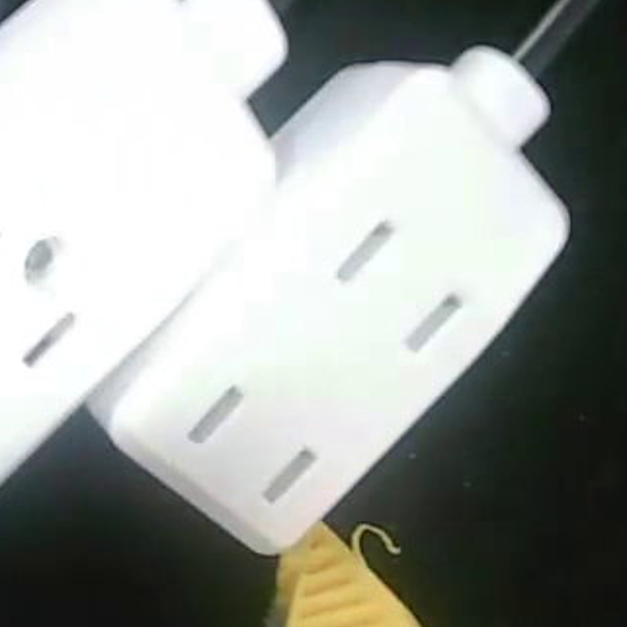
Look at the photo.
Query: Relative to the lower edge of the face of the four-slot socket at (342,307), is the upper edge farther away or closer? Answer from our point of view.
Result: closer
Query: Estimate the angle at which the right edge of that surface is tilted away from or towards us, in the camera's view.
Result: away by 26°
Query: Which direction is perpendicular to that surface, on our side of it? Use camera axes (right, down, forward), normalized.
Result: (0.41, 0.16, -0.90)
